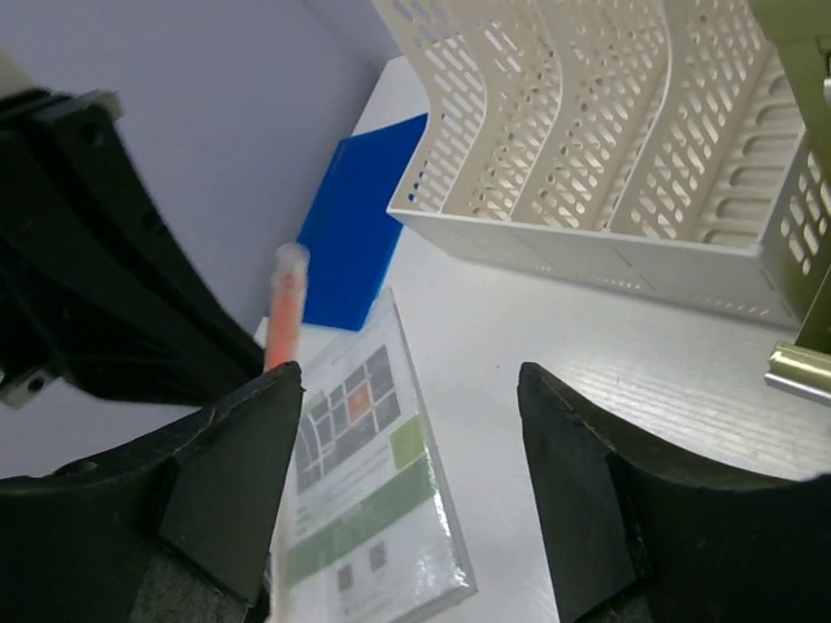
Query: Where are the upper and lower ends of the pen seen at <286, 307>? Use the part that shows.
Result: <293, 243> and <278, 373>
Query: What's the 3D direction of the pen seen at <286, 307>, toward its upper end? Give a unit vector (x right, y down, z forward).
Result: x=0.24, y=-0.74, z=-0.62
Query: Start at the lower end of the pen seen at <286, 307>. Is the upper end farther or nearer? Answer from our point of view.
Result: Nearer.
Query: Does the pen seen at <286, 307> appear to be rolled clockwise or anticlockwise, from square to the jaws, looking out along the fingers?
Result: Clockwise.
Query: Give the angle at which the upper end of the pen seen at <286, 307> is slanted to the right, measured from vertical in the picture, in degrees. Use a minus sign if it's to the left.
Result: 7
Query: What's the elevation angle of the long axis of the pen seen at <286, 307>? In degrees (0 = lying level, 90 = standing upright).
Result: 30 deg.
